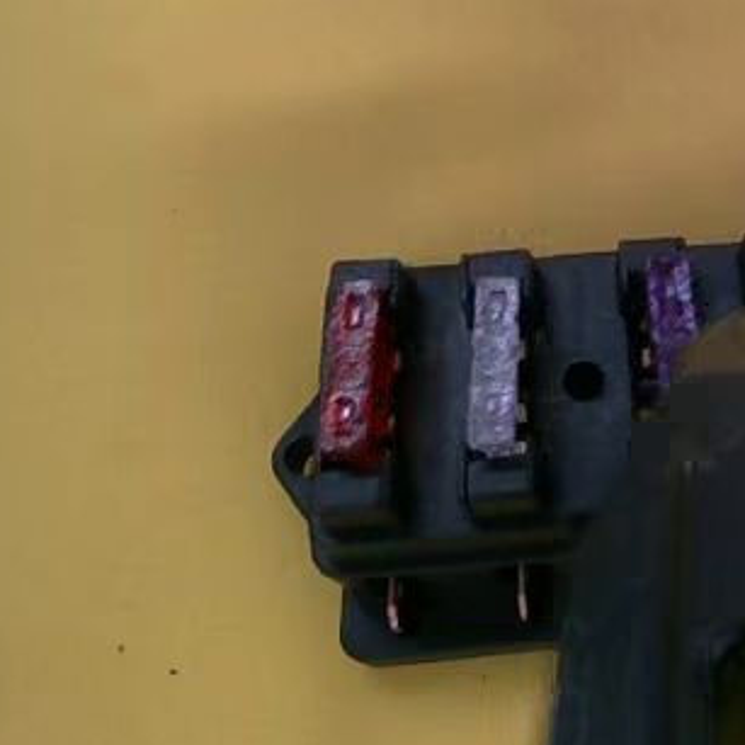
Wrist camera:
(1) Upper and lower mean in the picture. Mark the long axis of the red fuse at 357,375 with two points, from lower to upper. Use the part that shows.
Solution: 359,473 and 356,280
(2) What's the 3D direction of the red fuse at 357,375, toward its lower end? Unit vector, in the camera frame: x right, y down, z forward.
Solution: [0.04, 0.90, -0.44]
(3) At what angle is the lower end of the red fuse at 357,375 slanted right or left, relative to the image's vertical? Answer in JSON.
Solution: {"direction": "right", "degrees": 1}
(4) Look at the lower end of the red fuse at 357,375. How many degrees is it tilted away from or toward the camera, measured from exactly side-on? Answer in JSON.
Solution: {"direction": "toward", "degrees": 26}
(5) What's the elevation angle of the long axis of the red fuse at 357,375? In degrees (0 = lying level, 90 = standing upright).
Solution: 3 degrees
